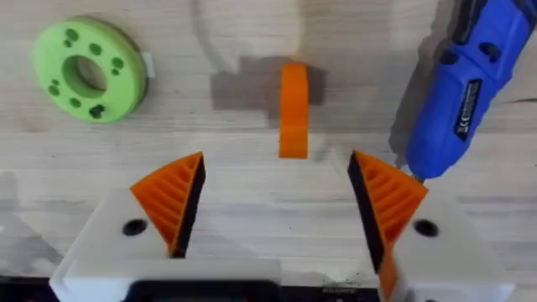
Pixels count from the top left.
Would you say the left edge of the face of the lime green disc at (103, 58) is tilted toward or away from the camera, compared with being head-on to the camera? Away
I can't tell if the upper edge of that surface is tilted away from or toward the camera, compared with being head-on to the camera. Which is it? Toward
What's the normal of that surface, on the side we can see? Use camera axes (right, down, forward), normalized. (-0.08, 0.52, -0.85)
